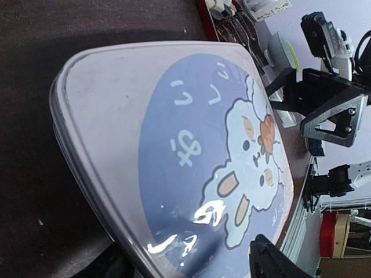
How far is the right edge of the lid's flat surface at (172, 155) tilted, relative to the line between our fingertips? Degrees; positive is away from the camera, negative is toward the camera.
42

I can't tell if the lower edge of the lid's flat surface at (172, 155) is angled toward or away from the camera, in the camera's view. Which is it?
Toward.

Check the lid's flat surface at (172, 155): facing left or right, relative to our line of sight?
Right.

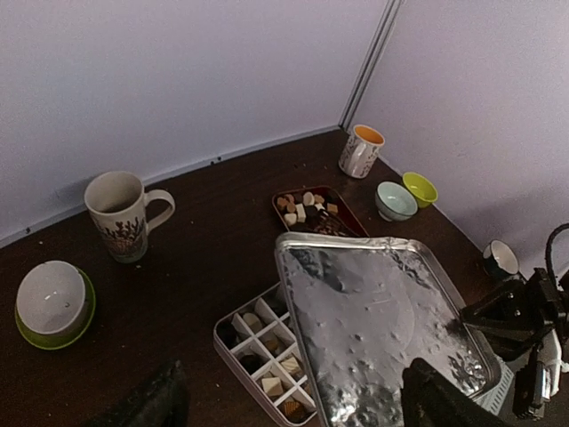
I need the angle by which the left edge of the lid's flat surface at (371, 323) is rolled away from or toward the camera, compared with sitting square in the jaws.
Toward by 20 deg.

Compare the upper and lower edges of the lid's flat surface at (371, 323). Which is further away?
Upper.

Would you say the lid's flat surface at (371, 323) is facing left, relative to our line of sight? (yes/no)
No.

